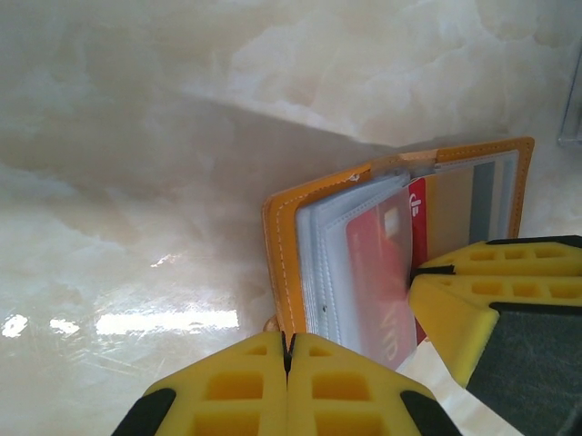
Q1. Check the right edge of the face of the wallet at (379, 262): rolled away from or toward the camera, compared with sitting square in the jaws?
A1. away from the camera

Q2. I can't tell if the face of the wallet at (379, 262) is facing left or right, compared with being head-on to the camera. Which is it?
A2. right

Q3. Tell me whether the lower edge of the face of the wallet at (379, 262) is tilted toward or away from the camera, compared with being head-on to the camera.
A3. away from the camera

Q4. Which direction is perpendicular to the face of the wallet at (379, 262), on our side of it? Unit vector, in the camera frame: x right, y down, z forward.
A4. [0.60, 0.16, -0.78]

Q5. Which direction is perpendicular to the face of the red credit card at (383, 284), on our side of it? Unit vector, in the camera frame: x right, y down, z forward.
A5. [0.62, 0.15, -0.77]

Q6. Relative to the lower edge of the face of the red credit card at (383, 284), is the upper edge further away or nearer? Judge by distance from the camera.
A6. nearer

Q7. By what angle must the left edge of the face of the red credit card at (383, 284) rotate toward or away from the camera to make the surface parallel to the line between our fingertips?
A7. turn it 38° away from the camera

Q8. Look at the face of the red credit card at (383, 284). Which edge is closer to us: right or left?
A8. the left edge

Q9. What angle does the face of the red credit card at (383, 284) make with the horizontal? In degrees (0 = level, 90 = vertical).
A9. 17°

